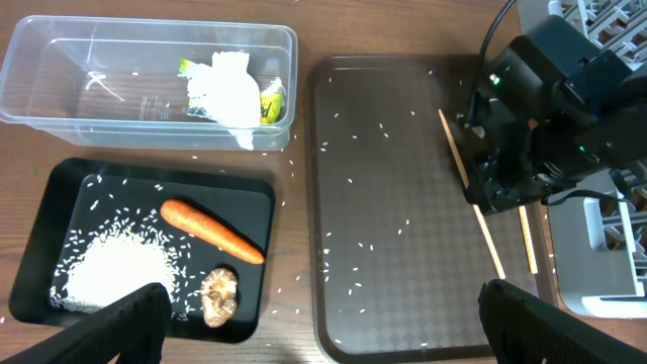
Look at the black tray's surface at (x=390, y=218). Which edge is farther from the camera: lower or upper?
upper

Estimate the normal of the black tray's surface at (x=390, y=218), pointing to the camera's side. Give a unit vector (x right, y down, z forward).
[0.03, -0.26, -0.97]

